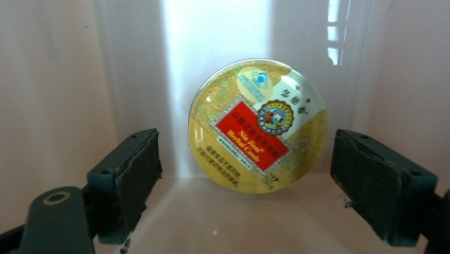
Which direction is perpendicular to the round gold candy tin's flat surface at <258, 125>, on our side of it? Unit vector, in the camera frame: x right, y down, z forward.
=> x=0.01, y=0.27, z=-0.96
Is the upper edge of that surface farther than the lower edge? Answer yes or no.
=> no
